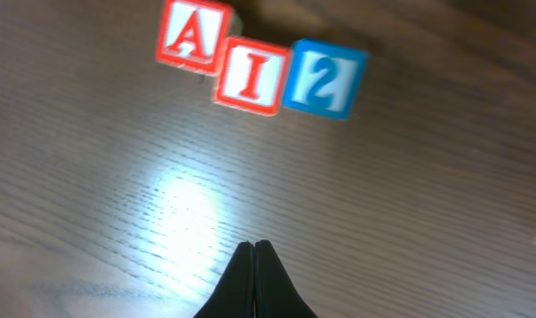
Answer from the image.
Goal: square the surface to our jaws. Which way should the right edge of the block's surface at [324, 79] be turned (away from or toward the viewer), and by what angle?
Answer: Turn it 6 deg away from the viewer.
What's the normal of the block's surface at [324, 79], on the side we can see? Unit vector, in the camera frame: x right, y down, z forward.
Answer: x=-0.04, y=0.22, z=-0.97
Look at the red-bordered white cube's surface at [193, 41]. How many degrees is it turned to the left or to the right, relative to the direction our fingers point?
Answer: 7 deg to the left.
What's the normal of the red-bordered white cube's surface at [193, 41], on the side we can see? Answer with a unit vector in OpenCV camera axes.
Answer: x=-0.06, y=0.22, z=-0.97
